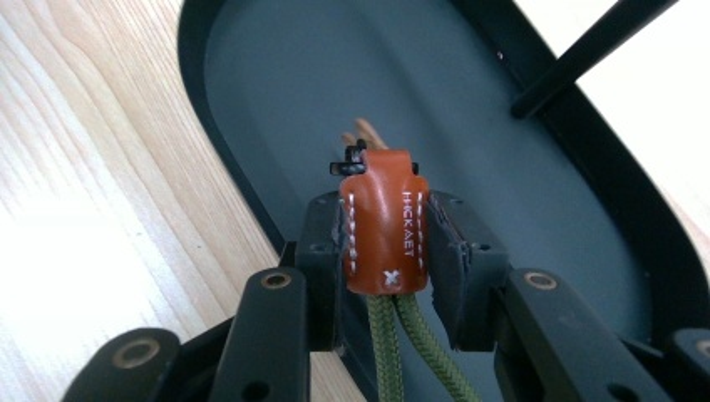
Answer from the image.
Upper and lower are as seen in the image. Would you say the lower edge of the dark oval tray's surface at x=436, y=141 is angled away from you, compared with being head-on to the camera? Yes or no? No.
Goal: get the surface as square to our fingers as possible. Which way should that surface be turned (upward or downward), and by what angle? Turn it 27 deg down.
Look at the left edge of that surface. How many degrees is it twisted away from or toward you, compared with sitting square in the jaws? 0 deg.
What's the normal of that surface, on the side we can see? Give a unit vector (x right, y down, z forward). [0.00, -0.16, -0.99]
